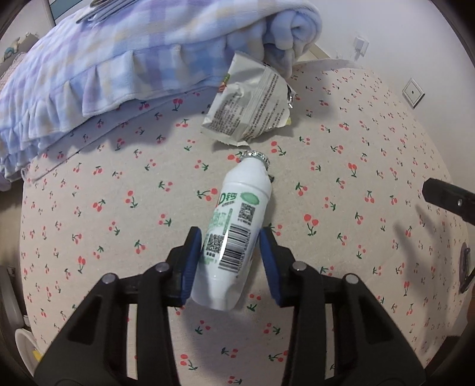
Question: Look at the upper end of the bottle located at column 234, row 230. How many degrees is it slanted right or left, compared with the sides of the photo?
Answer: right by 15°

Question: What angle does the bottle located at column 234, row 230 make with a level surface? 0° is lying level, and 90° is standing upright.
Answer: 1°

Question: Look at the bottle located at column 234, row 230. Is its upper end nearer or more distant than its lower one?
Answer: more distant

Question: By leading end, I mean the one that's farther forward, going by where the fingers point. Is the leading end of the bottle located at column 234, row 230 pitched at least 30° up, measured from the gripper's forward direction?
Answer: yes

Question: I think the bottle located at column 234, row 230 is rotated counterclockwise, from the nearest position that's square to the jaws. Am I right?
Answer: no

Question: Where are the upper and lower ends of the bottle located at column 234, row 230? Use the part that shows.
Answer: column 254, row 150 and column 211, row 308

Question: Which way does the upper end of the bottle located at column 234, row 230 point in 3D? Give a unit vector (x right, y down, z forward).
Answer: [0.24, -0.89, 0.38]

